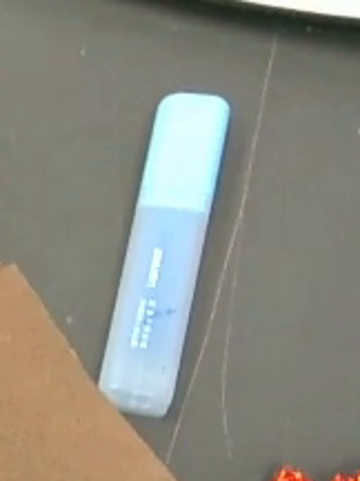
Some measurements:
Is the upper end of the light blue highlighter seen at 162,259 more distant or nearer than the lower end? More distant
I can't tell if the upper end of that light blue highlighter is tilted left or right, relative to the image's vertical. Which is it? Right
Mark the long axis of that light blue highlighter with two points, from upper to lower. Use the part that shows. 196,93 and 130,413
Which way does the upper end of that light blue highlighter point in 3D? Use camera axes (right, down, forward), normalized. (0.14, -0.90, 0.42)
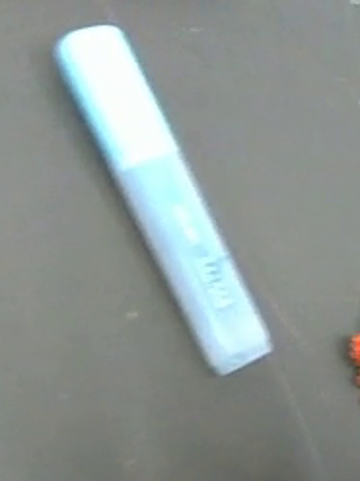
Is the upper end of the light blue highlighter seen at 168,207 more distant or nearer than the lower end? More distant
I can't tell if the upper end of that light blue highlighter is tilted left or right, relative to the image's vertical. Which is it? Left
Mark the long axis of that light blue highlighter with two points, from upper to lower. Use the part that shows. 78,28 and 247,364
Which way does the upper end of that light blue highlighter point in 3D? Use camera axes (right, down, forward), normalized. (-0.45, -0.87, 0.18)
